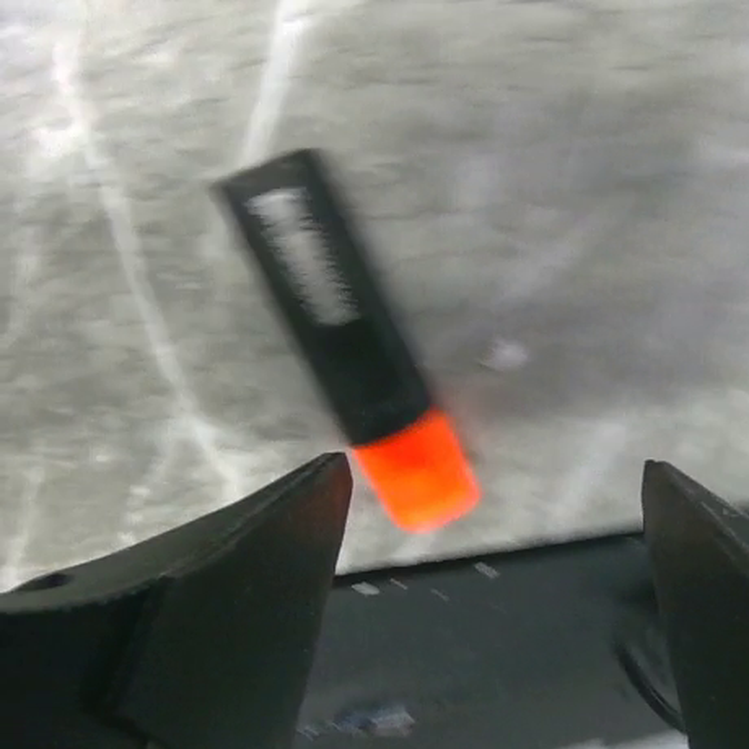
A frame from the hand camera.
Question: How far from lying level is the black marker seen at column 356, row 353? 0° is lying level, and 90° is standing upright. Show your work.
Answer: Ends: upper column 262, row 165; lower column 442, row 524
Axis, lower to upper (right, down, forward): x=-0.40, y=-0.83, z=-0.39
Up: x=0.09, y=0.41, z=-0.91
Result: 2°

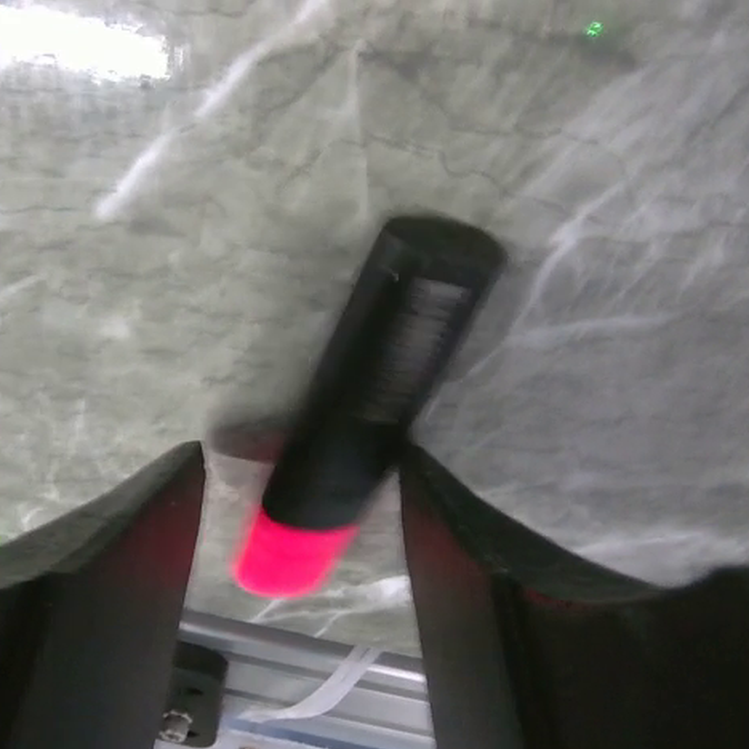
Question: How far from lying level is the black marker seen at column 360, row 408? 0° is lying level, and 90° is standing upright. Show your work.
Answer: Ends: upper column 451, row 217; lower column 268, row 601
Axis, lower to upper (right, down, forward): x=0.35, y=-0.74, z=-0.57
Up: x=-0.06, y=0.63, z=-0.78
Result: 2°

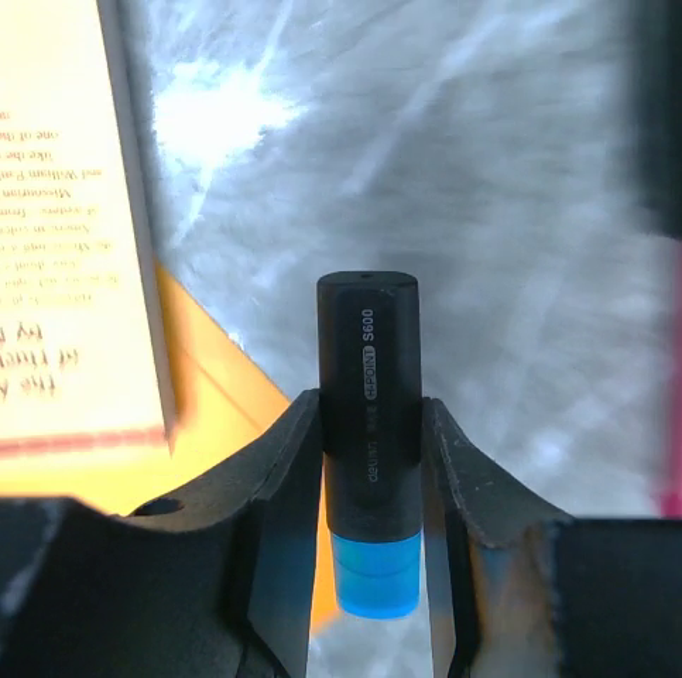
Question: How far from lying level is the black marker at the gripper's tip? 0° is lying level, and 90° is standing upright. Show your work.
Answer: Ends: upper column 370, row 271; lower column 375, row 618
Axis, lower to upper (right, down, forward): x=-0.02, y=-0.98, z=-0.21
Up: x=0.07, y=0.29, z=-0.95
Result: 5°

